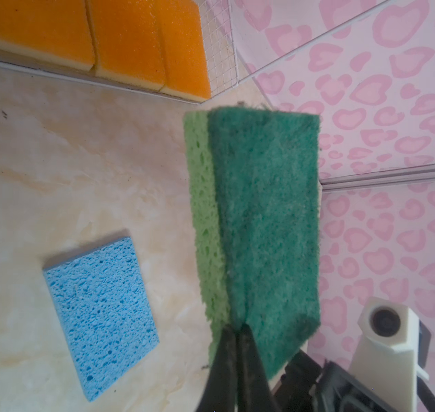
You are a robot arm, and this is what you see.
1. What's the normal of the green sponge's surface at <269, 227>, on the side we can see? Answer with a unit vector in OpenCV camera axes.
(0.57, 0.07, -0.82)
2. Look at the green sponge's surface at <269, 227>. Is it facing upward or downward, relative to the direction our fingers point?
Upward.
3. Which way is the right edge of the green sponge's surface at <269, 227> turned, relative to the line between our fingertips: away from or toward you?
Away from me.
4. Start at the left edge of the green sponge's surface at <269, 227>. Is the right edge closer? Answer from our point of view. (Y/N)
N
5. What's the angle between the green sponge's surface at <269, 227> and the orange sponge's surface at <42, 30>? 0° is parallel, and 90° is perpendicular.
12°.
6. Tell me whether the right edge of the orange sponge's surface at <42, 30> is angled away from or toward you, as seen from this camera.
Away from me.
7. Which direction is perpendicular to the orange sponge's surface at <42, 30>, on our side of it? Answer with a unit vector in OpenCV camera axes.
(0.72, -0.01, -0.70)
